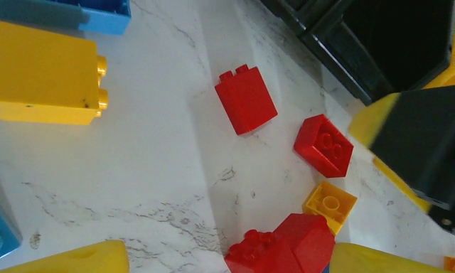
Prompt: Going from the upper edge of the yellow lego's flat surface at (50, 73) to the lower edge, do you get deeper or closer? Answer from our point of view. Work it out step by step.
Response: Normal (right, down, forward): (0.56, -0.17, -0.81)
Result: closer

